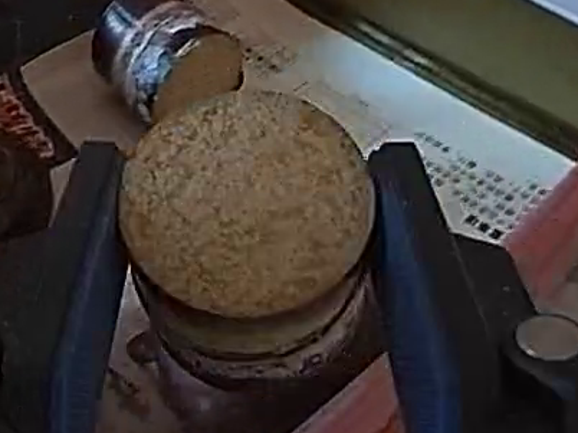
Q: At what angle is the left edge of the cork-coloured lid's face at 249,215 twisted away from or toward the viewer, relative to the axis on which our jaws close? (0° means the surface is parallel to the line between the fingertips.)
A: away by 2°
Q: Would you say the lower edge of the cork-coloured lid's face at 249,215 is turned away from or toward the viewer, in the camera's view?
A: toward
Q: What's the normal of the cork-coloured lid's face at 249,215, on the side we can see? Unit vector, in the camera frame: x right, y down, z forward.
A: (0.02, -0.36, -0.93)
